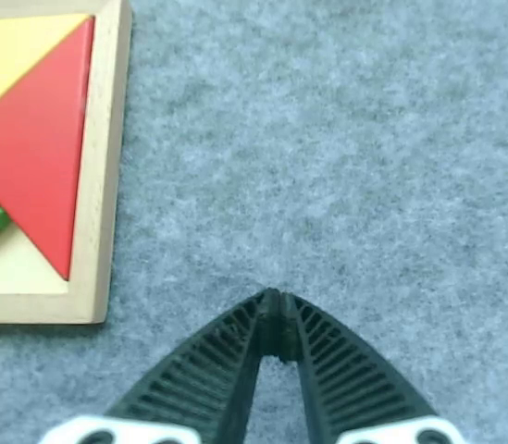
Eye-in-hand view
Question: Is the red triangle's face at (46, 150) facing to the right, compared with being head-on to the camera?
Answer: no

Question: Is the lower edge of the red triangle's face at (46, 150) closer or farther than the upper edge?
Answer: closer

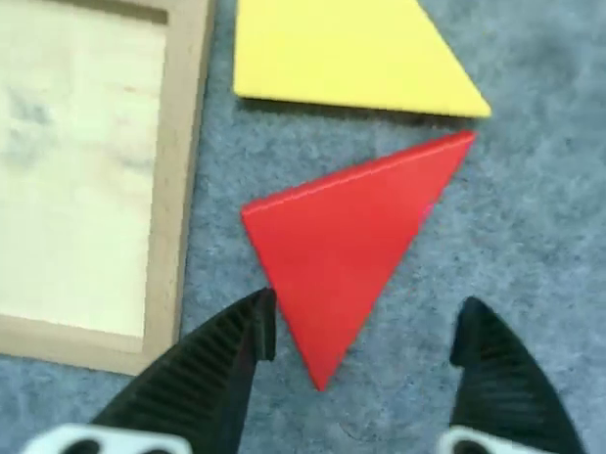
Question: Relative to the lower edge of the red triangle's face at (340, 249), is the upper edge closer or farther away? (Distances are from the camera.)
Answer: closer

